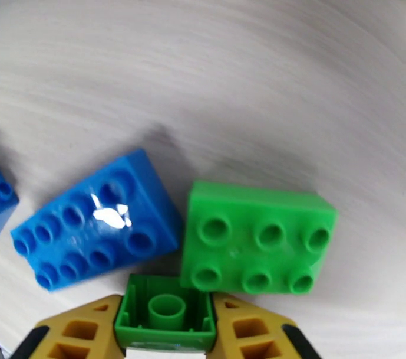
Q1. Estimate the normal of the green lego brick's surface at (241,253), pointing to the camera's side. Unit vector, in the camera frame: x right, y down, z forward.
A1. (-0.03, 0.22, -0.97)

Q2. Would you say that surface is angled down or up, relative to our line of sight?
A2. down

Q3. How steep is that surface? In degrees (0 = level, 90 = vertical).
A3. 1°

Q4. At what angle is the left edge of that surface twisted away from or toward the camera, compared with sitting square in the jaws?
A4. 9° away

